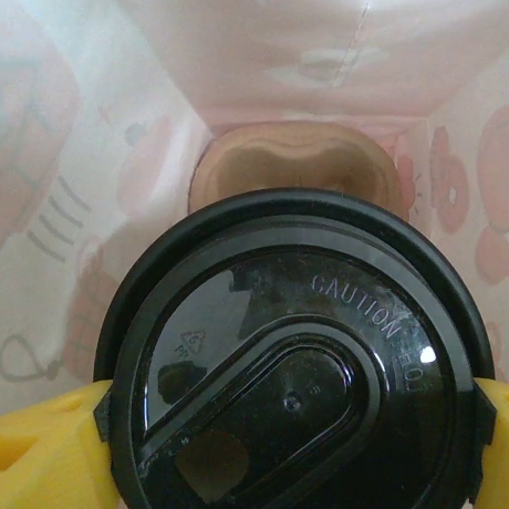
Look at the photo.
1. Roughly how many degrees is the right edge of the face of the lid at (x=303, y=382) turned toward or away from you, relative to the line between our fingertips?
0°
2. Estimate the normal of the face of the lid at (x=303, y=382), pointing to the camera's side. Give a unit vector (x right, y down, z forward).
[-0.09, -0.03, -1.00]
